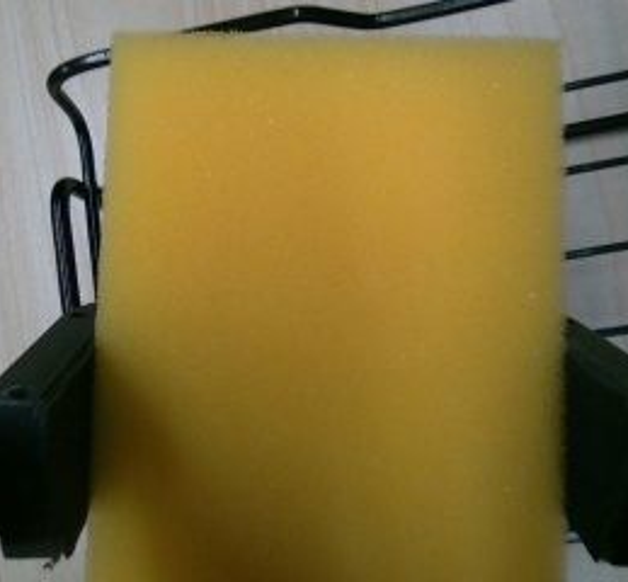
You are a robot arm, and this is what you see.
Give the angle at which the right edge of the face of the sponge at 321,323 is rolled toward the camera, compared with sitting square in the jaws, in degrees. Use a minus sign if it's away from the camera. 2
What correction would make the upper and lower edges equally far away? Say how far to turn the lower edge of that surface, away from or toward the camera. turn it 3° toward the camera
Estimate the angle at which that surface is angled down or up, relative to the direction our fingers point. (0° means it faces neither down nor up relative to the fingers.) 18° up
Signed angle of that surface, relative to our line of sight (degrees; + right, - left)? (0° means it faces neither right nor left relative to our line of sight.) 5
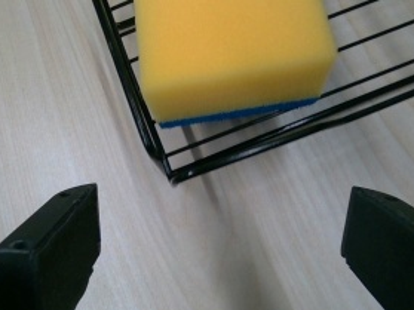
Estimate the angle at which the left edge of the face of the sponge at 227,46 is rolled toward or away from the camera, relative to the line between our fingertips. 6° away
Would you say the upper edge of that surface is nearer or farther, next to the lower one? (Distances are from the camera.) farther
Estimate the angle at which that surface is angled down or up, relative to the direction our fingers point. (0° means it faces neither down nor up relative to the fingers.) 29° up
